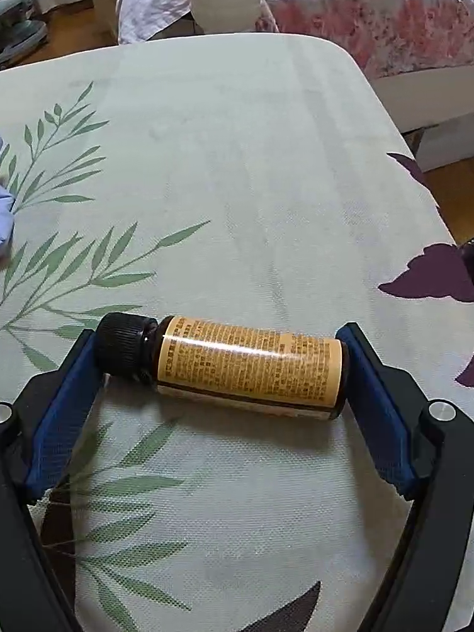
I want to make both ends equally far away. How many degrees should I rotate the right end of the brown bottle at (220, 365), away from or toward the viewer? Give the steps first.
Ends: right (347, 382); left (94, 338)
Axis, left to right (right, down, forward): [0.98, 0.16, -0.10]
Result: Turn it away from the viewer by 8°

